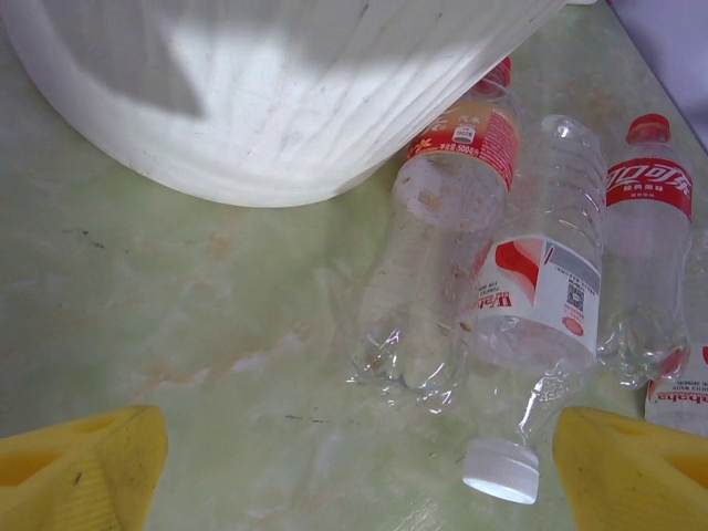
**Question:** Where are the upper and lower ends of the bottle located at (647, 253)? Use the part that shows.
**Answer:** (652, 113) and (640, 389)

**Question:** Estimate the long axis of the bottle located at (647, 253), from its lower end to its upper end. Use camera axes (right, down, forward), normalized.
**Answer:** (0.32, -0.85, 0.41)

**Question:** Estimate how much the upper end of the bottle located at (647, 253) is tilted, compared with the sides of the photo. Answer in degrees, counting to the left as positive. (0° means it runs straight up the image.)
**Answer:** -2

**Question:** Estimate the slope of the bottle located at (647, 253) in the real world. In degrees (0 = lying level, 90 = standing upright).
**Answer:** 4°

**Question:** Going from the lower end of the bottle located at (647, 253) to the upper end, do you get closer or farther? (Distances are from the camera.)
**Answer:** farther

